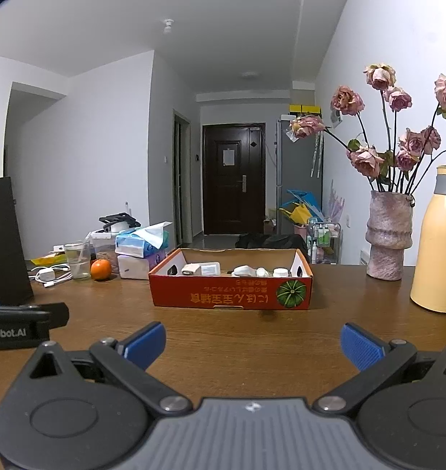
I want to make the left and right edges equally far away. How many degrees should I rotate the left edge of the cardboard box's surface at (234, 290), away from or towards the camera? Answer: Turn it towards the camera by 6 deg
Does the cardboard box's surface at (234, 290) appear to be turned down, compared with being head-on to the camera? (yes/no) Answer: Yes
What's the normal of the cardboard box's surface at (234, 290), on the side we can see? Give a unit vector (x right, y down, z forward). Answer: [-0.14, 0.24, -0.96]
